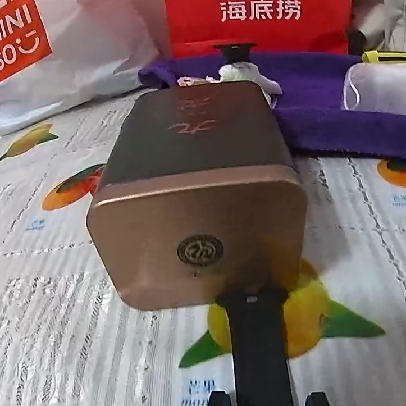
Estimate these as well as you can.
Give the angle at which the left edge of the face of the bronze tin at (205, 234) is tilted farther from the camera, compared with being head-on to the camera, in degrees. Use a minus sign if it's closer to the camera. -2
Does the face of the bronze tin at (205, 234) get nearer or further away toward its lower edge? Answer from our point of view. Further away.
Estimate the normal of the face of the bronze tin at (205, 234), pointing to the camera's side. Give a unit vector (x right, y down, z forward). (0.02, 0.55, -0.83)
